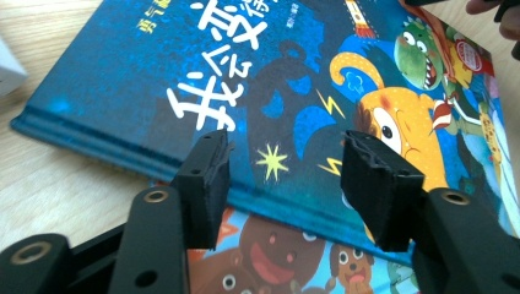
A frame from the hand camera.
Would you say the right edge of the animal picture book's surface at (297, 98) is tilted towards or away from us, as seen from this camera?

away from us

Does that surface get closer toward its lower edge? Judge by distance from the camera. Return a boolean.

true

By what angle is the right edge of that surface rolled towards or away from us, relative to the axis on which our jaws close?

21 deg away from us

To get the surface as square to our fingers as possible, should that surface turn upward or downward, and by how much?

turn it 38 deg downward

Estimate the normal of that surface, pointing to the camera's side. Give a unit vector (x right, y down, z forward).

x=0.36, y=-0.32, z=-0.87

